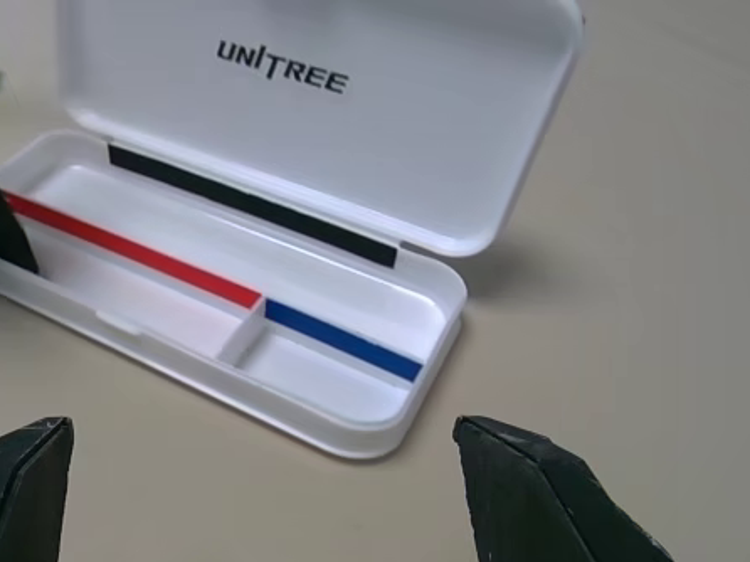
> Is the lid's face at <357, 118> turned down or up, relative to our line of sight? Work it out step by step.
Normal (right, down, forward): (-0.34, 0.41, -0.85)
Result: Down
